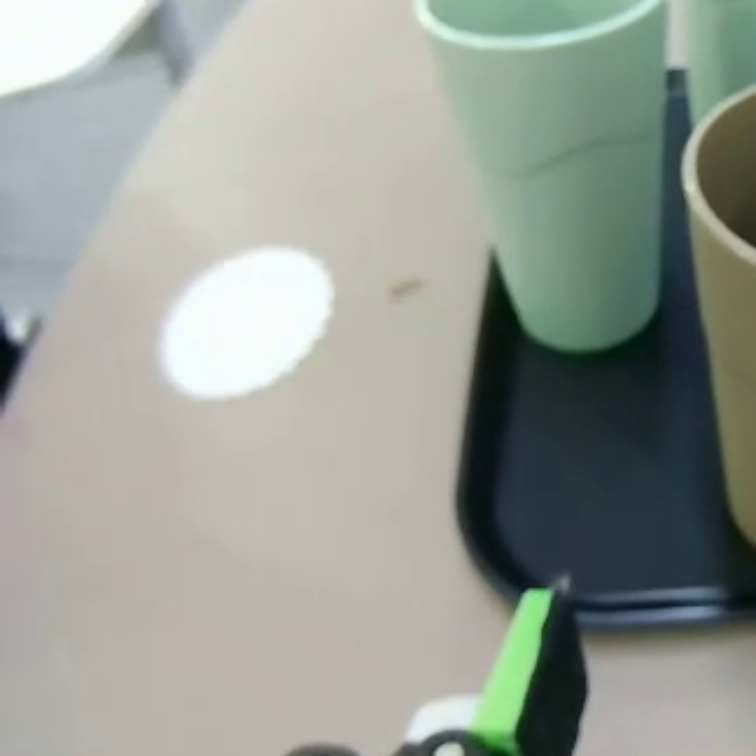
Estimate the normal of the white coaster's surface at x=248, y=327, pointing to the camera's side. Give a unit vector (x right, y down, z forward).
(-0.31, -0.60, -0.73)
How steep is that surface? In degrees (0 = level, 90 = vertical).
0 degrees
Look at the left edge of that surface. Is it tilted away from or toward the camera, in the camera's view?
away from the camera
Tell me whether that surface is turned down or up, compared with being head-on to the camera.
up
